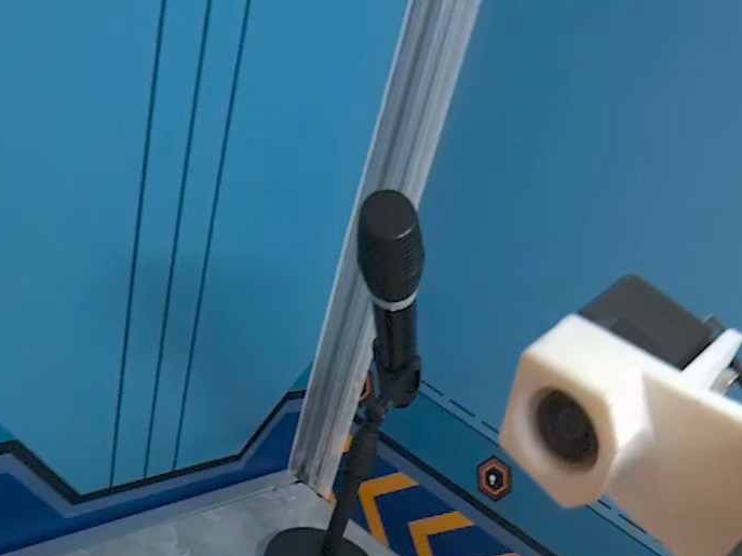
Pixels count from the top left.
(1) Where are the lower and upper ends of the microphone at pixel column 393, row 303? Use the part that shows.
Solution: column 401, row 407 and column 384, row 189
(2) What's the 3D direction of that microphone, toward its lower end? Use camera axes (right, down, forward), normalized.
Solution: [0.06, 0.56, 0.82]
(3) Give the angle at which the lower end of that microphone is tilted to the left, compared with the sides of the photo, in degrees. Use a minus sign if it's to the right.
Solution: -5
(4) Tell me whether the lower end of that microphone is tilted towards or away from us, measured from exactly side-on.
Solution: Away
